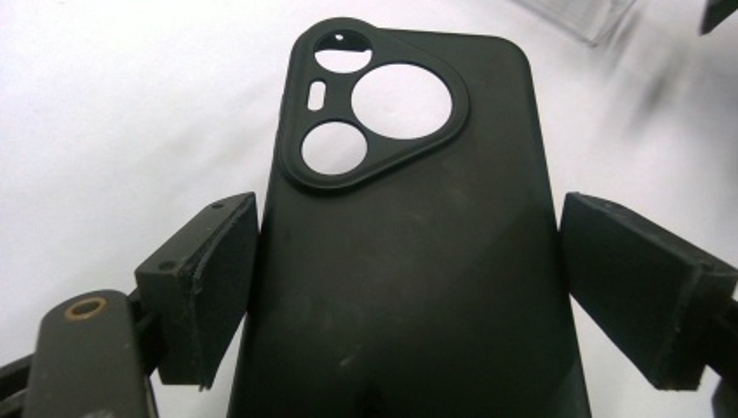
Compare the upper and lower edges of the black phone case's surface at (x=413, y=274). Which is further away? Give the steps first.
Normal (right, down, forward): [0.02, -0.39, -0.92]
Result: The upper edge
